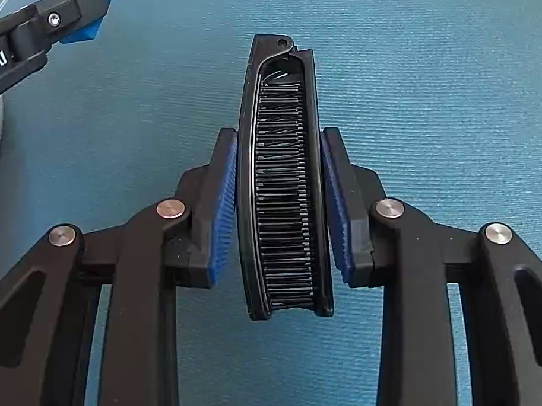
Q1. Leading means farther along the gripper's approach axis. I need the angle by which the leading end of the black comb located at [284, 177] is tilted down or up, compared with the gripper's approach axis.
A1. 35° up

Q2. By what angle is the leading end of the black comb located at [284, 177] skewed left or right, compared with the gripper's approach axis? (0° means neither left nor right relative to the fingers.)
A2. 0°

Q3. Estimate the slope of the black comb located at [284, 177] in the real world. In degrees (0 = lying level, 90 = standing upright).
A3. 4°

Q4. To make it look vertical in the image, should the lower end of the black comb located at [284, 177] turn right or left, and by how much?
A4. turn it 1° left

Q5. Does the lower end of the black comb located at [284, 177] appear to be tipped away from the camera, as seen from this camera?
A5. no

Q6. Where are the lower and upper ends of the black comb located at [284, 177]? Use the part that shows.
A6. [286, 319] and [281, 33]

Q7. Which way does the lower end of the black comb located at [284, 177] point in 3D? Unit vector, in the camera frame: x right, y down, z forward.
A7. [0.00, 0.96, -0.27]

